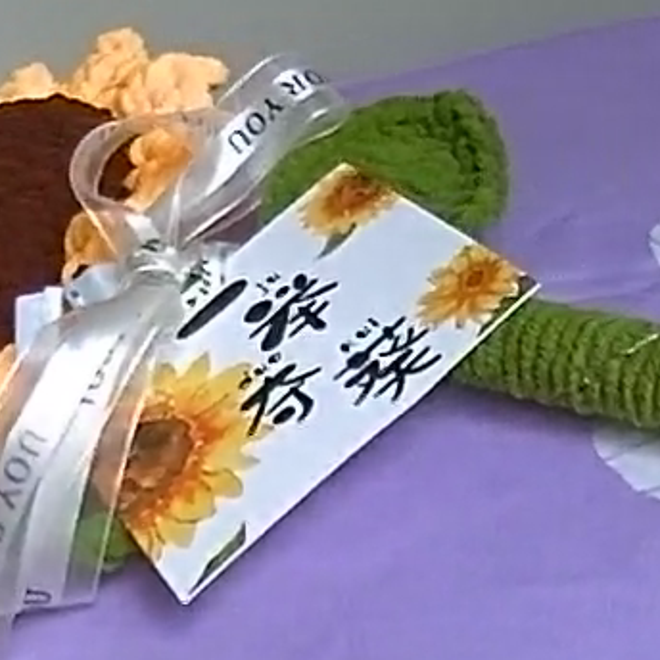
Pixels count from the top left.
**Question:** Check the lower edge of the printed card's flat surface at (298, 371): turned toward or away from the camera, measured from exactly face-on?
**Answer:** toward

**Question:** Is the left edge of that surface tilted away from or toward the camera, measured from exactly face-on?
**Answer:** away

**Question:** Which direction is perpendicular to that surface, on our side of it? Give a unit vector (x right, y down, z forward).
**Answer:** x=-0.44, y=-0.62, z=-0.65

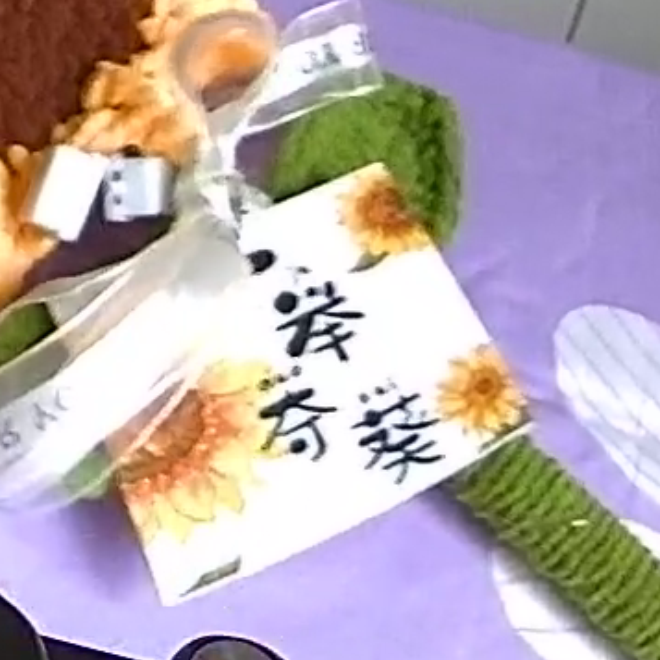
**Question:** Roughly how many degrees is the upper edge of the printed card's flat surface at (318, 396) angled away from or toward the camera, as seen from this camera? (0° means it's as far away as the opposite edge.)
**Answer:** 25 deg away

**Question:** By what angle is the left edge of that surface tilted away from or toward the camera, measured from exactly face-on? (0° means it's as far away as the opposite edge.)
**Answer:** 16 deg toward

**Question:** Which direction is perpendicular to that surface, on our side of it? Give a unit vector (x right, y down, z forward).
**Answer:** x=0.25, y=-0.46, z=-0.85

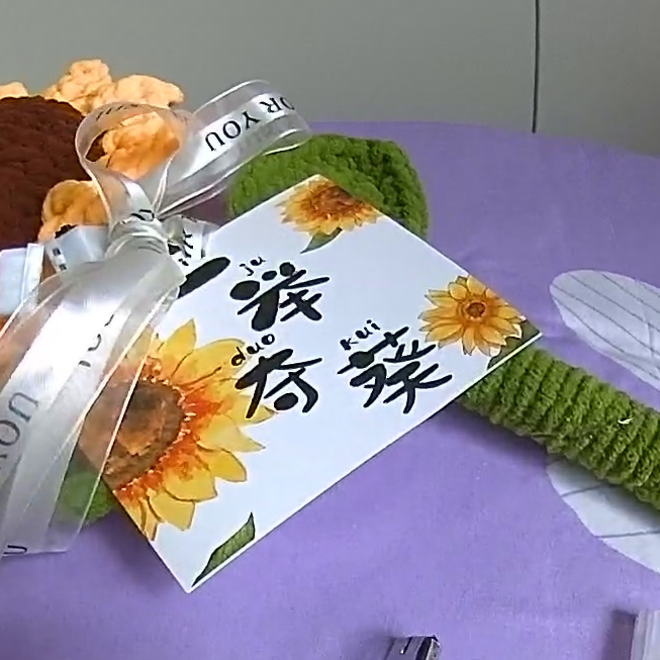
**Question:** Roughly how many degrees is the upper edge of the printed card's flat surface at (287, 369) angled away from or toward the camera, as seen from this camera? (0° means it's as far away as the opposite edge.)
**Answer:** 35 deg away

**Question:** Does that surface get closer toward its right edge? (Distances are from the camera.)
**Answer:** yep

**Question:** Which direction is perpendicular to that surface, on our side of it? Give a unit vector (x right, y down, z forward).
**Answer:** x=-0.08, y=-0.62, z=-0.78

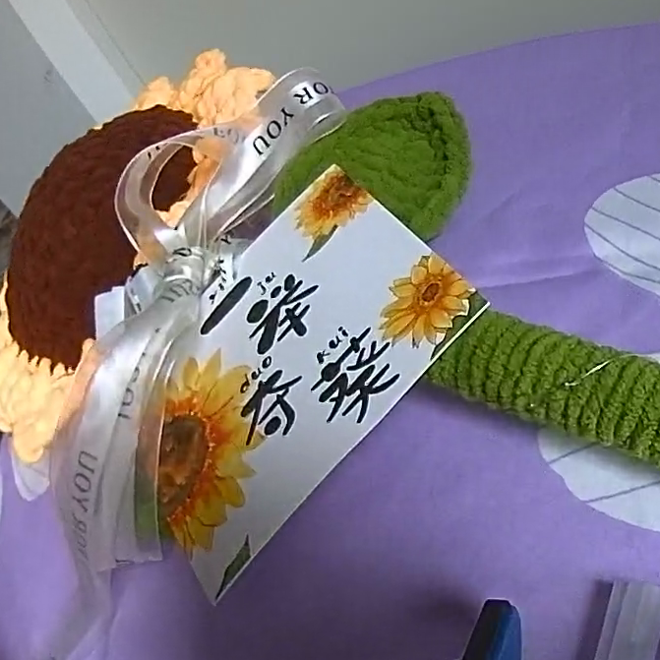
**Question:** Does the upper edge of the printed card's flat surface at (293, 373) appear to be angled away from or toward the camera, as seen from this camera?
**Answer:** away

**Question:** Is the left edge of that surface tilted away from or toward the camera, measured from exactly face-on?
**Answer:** away

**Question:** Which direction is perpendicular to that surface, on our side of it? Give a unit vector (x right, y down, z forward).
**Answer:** x=-0.54, y=-0.43, z=-0.72

